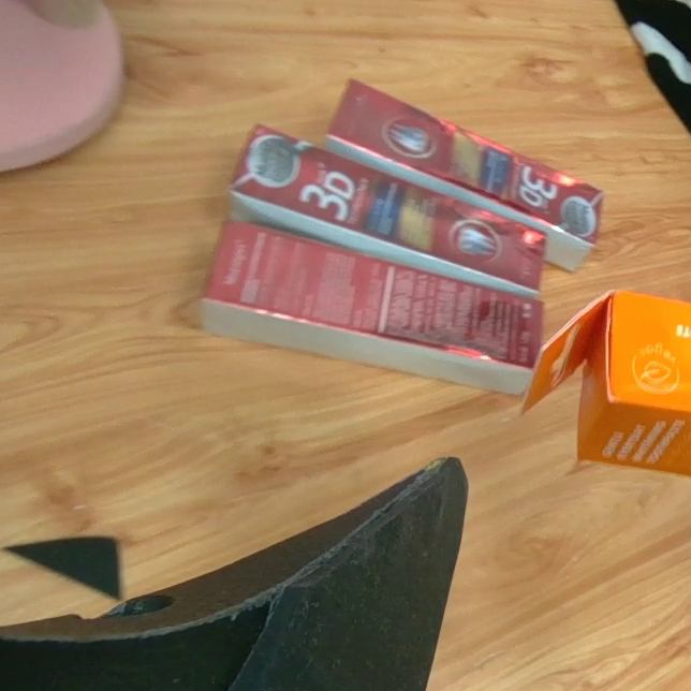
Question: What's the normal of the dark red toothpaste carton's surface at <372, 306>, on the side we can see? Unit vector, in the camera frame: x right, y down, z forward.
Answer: (0.14, -0.44, -0.89)

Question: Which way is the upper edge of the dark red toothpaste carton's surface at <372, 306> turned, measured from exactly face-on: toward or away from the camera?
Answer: Away

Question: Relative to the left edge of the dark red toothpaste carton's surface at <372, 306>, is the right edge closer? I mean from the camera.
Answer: No

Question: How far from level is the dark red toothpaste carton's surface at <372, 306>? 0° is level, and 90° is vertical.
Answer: 0°

